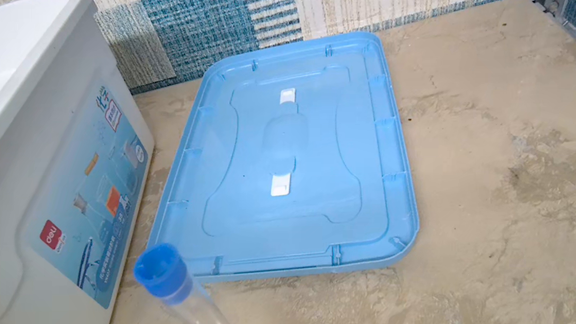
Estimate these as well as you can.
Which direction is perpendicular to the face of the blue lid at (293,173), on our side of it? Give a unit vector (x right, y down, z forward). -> (-0.23, -0.69, -0.68)
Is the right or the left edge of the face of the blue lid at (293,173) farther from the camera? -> Left.
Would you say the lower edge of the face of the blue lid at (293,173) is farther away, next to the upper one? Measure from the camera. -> Nope.
